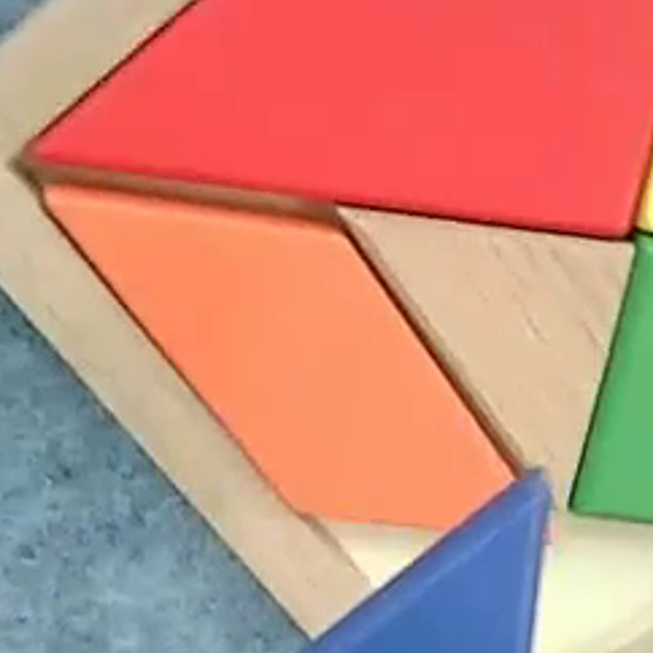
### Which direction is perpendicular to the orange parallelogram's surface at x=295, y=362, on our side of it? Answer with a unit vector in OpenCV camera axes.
x=0.01, y=0.29, z=-0.96

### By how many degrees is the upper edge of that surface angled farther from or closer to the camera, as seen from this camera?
Closer by 19 degrees.

